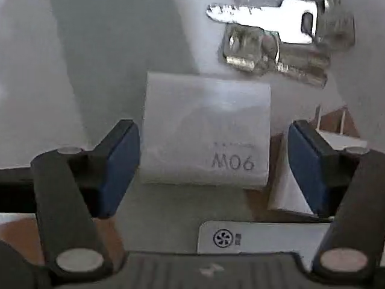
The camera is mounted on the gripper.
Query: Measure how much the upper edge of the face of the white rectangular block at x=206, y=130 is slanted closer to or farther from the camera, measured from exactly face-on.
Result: farther from the camera by 5°
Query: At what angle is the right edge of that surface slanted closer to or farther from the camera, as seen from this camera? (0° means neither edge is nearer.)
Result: farther from the camera by 5°
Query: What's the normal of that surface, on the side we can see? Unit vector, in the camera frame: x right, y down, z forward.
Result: x=0.06, y=-0.06, z=-1.00
